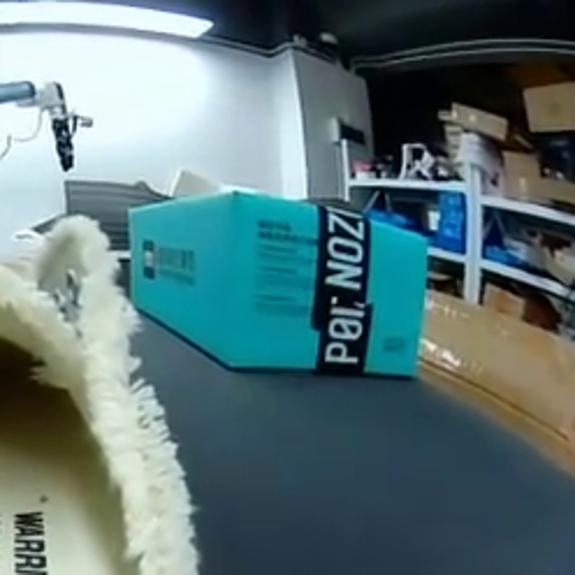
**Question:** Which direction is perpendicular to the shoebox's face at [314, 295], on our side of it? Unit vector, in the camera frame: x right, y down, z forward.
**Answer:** (0.52, 0.14, -0.84)

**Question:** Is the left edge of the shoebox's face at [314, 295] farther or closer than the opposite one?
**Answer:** closer

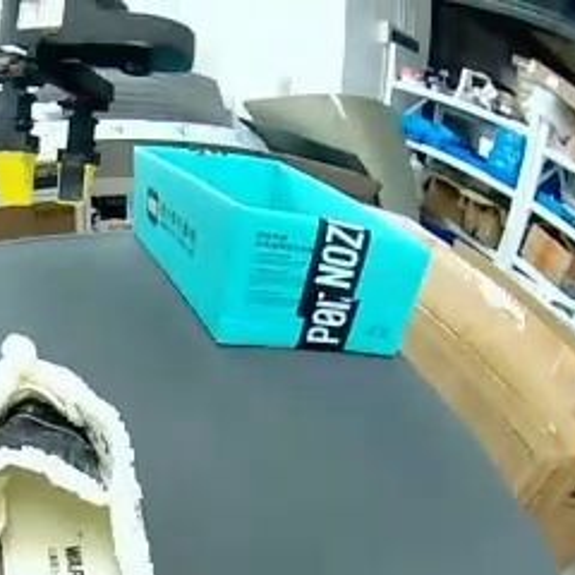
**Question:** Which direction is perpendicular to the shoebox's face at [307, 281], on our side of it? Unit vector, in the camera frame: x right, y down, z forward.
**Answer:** (0.43, 0.44, -0.79)

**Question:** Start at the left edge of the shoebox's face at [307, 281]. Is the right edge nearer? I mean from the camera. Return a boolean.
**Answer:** false

